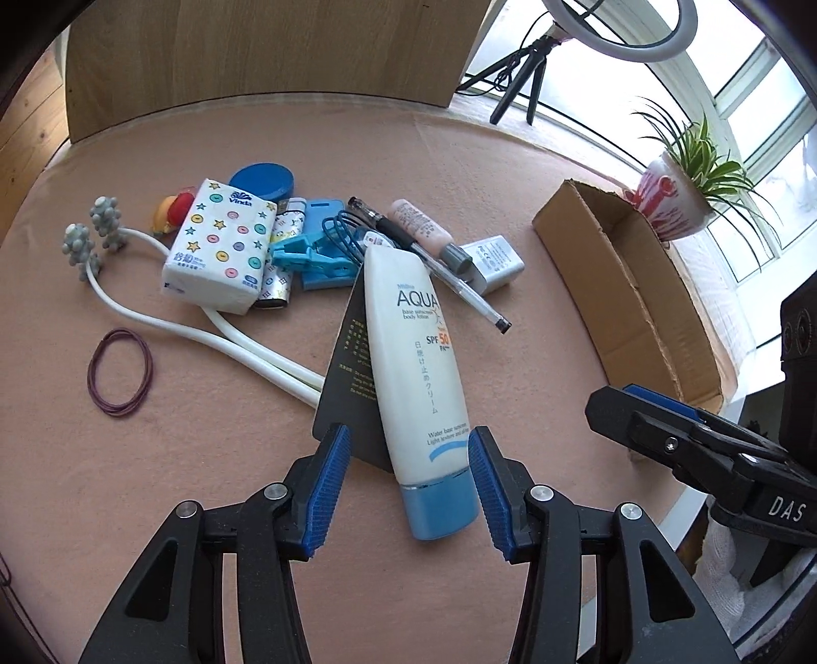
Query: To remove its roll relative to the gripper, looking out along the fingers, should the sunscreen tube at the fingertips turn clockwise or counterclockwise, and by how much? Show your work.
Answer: Ends: upper (390,241); lower (443,537)
Axis, lower to upper (right, down, forward): x=-0.17, y=-0.95, z=0.26
Fingers: x=-0.01, y=-0.22, z=0.98
Result: Turn it CW by 11°
